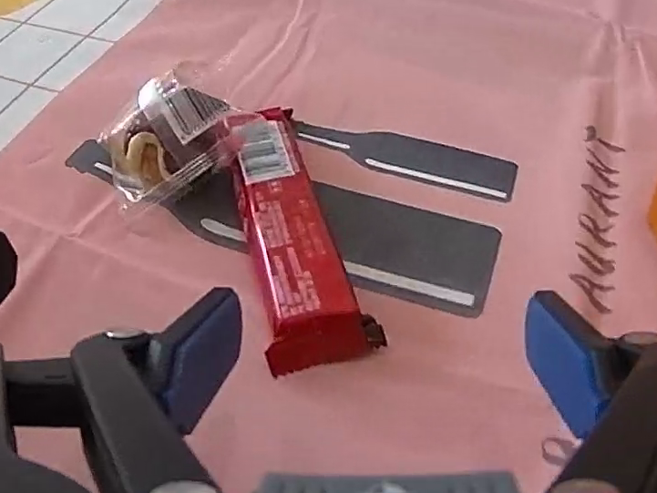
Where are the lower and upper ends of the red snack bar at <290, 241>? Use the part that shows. <329, 366> and <253, 114>
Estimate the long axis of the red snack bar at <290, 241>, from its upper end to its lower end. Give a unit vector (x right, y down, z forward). x=0.26, y=0.75, z=-0.61
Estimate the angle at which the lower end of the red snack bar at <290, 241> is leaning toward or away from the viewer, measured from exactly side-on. Toward by 41 deg
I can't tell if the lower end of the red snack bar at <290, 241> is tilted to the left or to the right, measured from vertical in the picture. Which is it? Right
